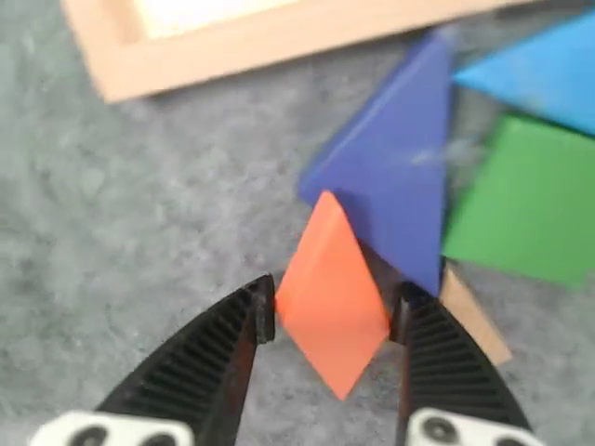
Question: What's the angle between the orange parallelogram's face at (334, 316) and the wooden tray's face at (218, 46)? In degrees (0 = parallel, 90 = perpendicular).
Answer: 10°

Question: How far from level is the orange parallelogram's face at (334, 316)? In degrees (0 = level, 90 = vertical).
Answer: 9°

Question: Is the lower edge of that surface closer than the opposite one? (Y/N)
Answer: N

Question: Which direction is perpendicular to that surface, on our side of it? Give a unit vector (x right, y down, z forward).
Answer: x=0.06, y=0.42, z=-0.91

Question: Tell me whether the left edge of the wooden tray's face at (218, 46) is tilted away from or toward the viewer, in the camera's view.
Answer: away from the viewer

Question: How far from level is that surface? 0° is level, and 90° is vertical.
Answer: 1°

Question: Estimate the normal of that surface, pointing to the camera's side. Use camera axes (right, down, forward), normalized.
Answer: x=-0.09, y=0.48, z=-0.87

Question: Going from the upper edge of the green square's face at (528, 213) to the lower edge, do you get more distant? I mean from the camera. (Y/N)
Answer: Y

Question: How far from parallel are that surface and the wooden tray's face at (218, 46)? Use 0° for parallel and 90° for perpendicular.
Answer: 2°

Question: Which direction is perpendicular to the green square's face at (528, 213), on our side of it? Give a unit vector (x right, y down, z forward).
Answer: x=-0.13, y=0.48, z=-0.87

